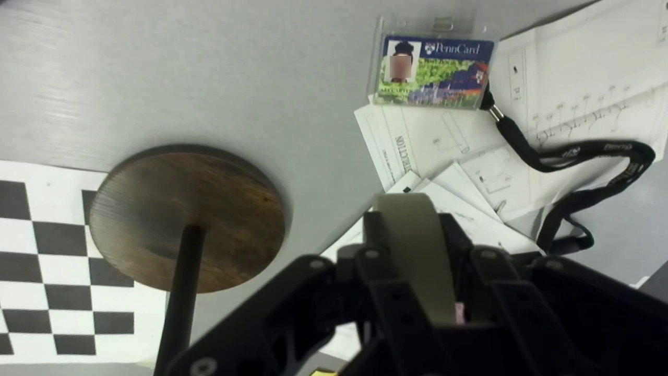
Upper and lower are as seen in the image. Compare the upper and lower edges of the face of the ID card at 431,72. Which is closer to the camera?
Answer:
Upper.
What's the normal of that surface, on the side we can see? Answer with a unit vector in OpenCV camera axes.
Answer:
x=0.03, y=0.55, z=-0.84
